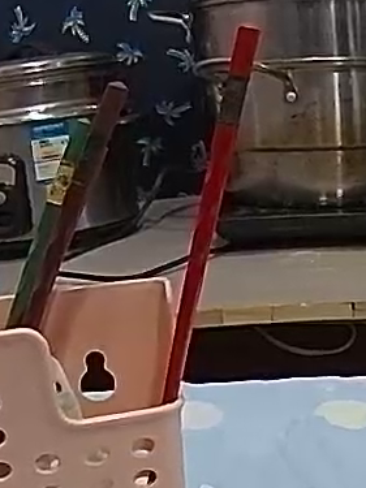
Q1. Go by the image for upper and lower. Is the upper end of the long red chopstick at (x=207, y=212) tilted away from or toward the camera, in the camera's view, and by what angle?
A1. 9 degrees toward

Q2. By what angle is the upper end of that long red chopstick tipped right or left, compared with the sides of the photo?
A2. 12 degrees right

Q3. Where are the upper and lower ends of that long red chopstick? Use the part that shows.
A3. (x=250, y=25) and (x=168, y=403)

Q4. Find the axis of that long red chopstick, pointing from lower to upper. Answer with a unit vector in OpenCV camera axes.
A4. [0.19, -0.96, -0.20]

